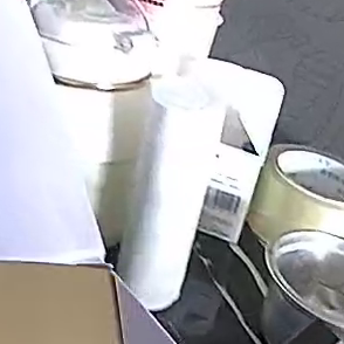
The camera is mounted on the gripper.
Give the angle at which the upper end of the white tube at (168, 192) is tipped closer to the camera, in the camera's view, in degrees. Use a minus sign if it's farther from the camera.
29
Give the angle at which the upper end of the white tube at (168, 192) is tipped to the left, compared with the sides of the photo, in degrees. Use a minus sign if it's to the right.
-14
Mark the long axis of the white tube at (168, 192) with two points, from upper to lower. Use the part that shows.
(195, 77) and (139, 306)
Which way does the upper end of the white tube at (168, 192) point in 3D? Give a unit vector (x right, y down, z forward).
x=0.22, y=-0.87, z=-0.44
